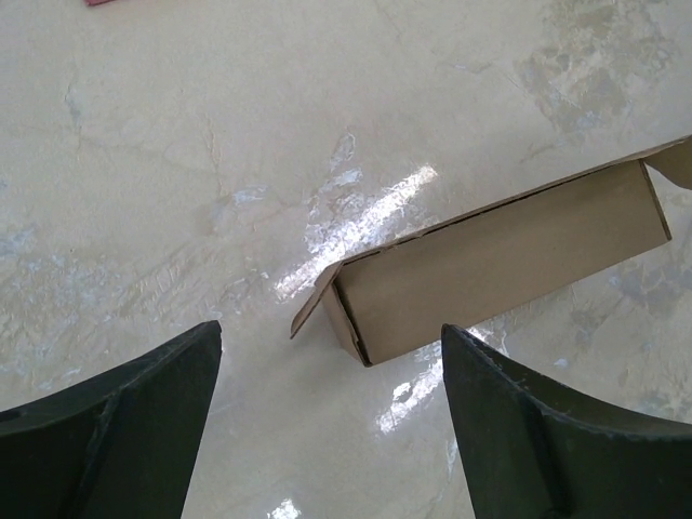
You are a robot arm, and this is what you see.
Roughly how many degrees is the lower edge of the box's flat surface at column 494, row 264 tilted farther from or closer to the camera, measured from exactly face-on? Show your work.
Normal (right, down, forward): (0.14, -0.04, -0.99)
Result: Closer by 2°
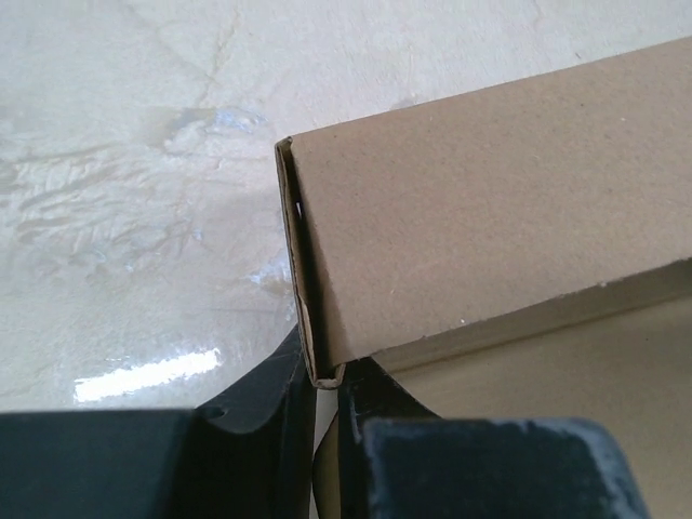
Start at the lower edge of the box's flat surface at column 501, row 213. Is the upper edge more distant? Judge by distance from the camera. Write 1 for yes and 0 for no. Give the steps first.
Normal (right, down, forward): (-0.02, -0.36, -0.93)
Result: 1
